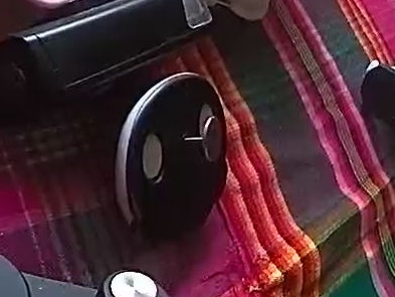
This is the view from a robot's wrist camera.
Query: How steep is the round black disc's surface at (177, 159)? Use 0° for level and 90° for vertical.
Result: 24°.
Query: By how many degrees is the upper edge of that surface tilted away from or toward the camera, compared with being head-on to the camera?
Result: 3° away from the camera.
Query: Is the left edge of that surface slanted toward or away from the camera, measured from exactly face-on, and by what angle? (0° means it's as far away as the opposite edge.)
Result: 53° toward the camera.
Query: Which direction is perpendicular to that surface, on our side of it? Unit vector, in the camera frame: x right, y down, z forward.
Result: [0.82, -0.05, -0.58]
